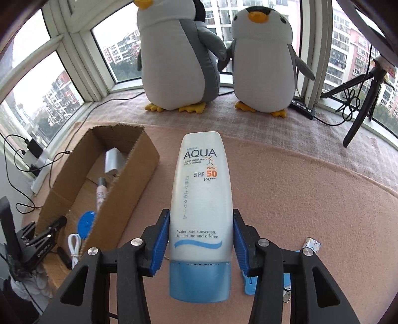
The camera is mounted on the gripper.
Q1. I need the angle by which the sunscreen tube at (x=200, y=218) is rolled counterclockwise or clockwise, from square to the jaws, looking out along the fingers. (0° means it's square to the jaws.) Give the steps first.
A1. Ends: upper (x=203, y=131); lower (x=197, y=303)
Axis, lower to upper (right, down, forward): x=0.04, y=-0.86, z=0.52
Fingers: x=0.00, y=-0.18, z=0.98
Result: 3° clockwise.

